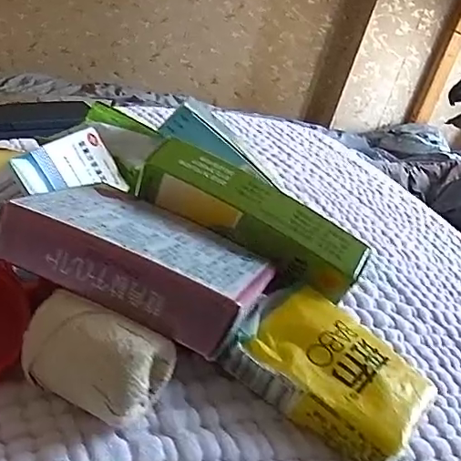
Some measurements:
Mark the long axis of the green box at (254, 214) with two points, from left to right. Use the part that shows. (146, 161) and (357, 277)
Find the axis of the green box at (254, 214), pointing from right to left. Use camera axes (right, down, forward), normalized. [-0.87, -0.49, 0.09]
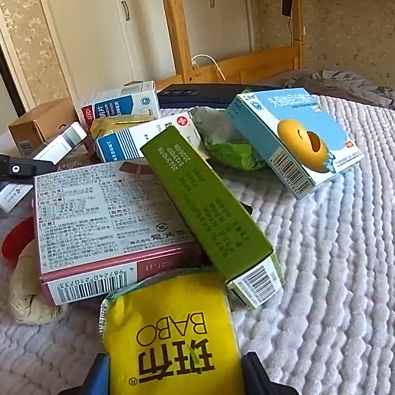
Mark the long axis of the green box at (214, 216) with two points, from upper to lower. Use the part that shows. (154, 137) and (270, 298)
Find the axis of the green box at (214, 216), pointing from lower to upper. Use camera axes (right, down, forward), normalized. [-0.46, -0.65, 0.60]
